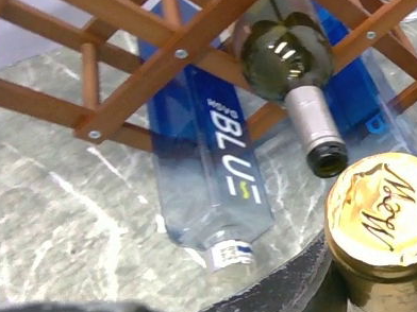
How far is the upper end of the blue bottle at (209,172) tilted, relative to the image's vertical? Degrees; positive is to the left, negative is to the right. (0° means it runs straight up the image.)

13

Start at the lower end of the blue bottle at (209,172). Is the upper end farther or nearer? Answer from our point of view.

Farther

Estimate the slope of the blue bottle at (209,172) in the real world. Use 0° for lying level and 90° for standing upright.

5°

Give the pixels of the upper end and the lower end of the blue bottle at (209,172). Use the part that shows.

(185,66) and (232,275)

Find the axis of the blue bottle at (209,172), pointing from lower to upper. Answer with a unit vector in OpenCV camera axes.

(-0.16, -0.79, 0.59)

